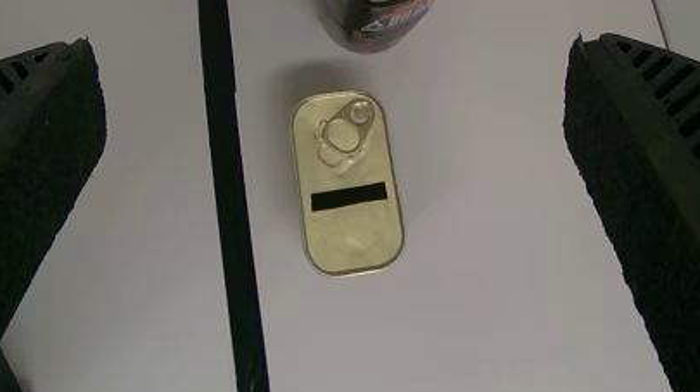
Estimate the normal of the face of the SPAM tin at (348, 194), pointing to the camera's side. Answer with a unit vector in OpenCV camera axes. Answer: [0.06, -0.09, -0.99]
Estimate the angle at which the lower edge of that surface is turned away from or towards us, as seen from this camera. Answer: Towards us by 5°
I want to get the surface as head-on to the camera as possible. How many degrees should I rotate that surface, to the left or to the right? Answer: Turn it to the left by 3°
